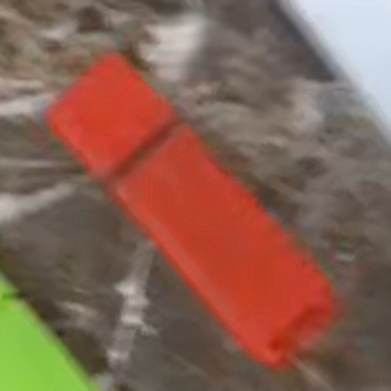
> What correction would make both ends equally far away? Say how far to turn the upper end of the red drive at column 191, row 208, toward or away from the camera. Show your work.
Ends: upper column 77, row 80; lower column 312, row 344
Axis, lower to upper (right, down, forward): x=-0.68, y=-0.73, z=0.11
Result: Turn it toward the camera by 6 degrees
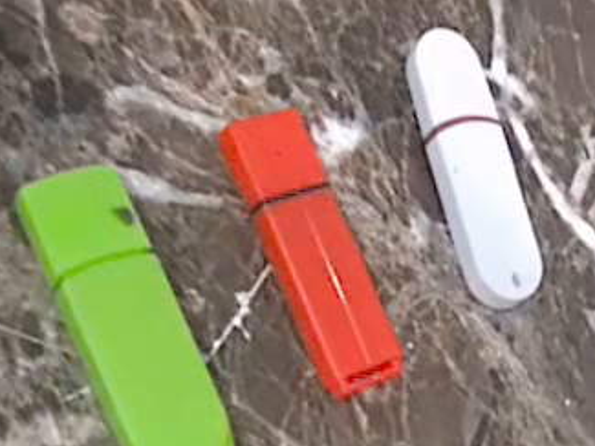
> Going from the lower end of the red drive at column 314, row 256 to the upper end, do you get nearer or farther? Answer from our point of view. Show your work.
Ends: upper column 258, row 113; lower column 368, row 392
Axis, lower to upper (right, down, forward): x=-0.36, y=-0.89, z=0.26
Result: Farther
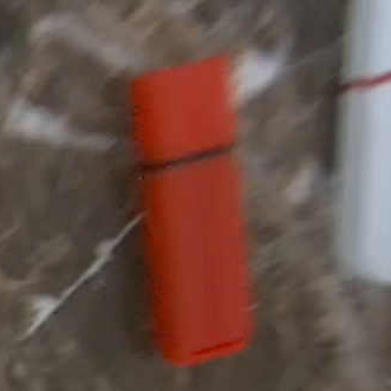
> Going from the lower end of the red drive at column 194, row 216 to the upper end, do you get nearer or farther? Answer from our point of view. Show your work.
Ends: upper column 179, row 66; lower column 209, row 364
Axis, lower to upper (right, down, forward): x=-0.13, y=-0.98, z=-0.16
Result: Nearer
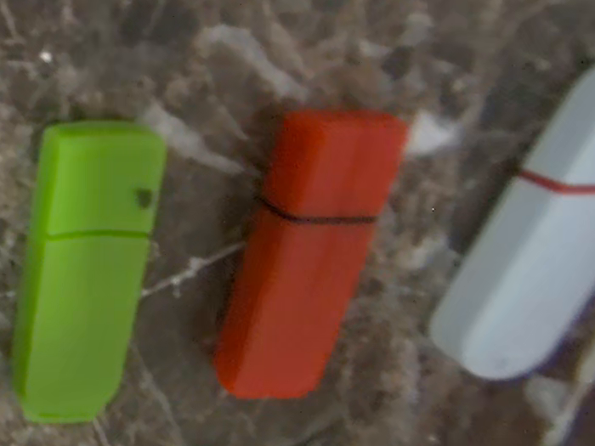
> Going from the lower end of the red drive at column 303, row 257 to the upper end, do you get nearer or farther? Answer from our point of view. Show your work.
Ends: upper column 350, row 106; lower column 256, row 408
Axis, lower to upper (right, down, forward): x=0.26, y=-0.88, z=-0.38
Result: Nearer
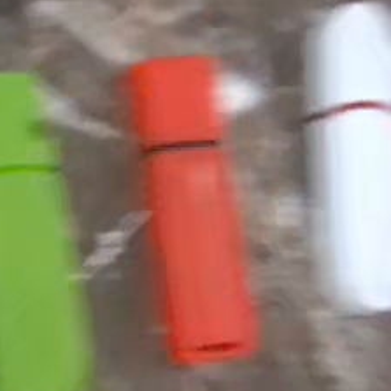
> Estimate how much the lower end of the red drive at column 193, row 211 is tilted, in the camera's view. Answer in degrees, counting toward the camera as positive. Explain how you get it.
Ends: lower column 215, row 363; upper column 170, row 55
Axis, upper to lower (right, down, forward): x=0.17, y=0.97, z=-0.17
Result: 9
